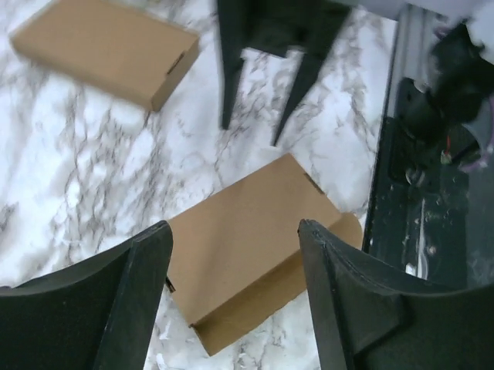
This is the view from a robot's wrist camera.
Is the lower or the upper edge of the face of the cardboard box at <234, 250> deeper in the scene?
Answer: the upper edge
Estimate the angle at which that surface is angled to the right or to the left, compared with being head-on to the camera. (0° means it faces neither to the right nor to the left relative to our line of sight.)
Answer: to the right by 5 deg
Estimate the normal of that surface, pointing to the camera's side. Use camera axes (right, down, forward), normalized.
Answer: [0.13, -0.45, -0.88]
